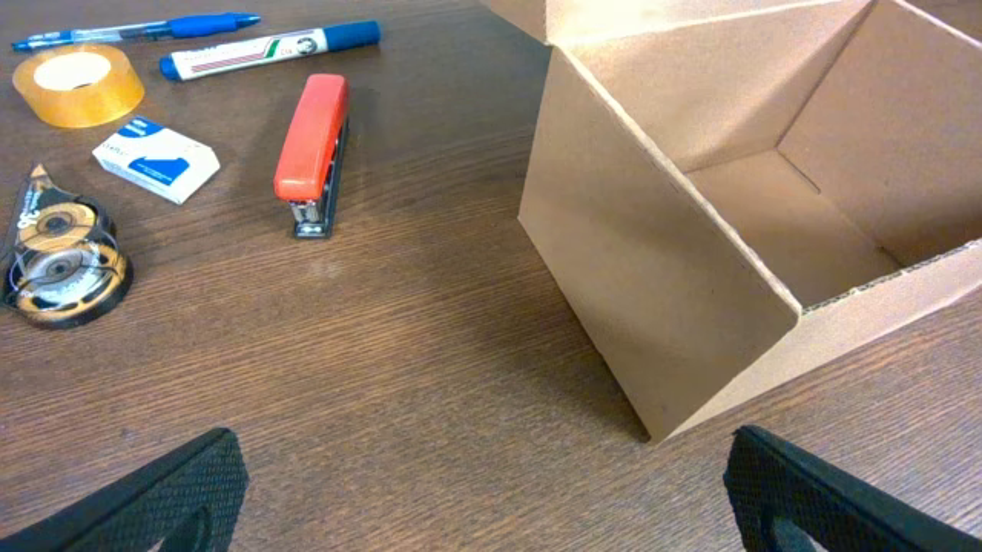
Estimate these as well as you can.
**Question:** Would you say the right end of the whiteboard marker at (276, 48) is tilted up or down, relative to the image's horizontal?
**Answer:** Up.

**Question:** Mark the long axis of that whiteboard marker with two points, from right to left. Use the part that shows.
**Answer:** (380, 30) and (160, 68)

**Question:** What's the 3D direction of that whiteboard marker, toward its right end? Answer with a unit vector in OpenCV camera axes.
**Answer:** [0.88, -0.33, 0.35]

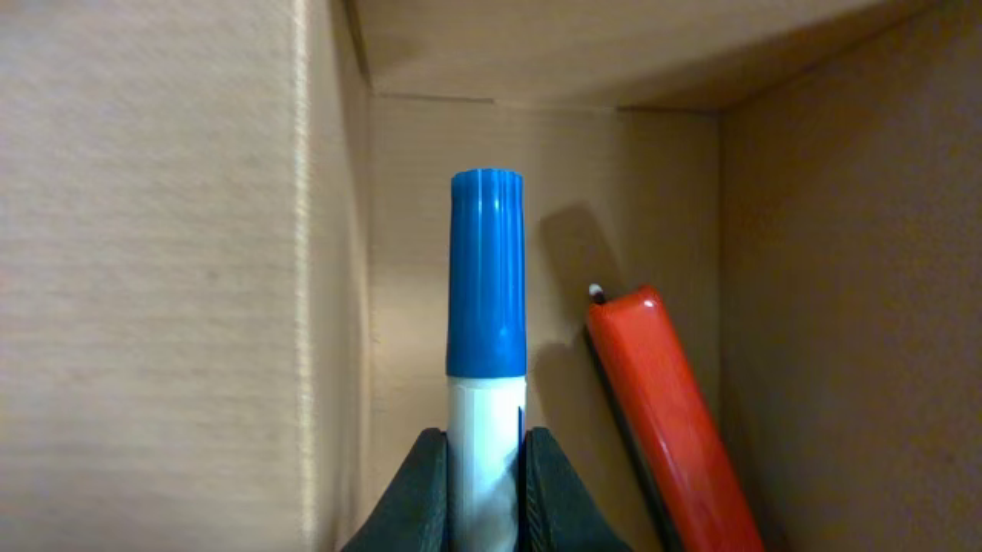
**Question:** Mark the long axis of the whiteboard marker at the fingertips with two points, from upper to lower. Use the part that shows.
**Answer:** (487, 169) and (480, 550)

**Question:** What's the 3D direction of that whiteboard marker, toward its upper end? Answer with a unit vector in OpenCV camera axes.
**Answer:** [0.02, -0.98, 0.18]

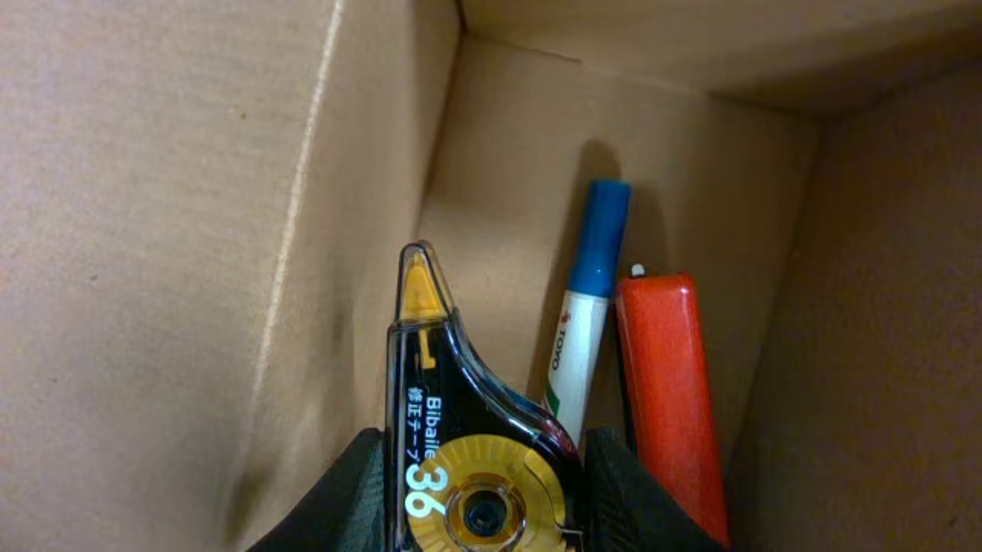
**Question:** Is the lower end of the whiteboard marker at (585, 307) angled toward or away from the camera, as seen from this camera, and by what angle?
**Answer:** Away by 2 deg.

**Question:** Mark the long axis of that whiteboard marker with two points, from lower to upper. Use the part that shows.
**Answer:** (554, 436) and (615, 180)

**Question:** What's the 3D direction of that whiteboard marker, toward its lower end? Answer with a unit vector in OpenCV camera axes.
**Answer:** [-0.23, 0.97, 0.01]

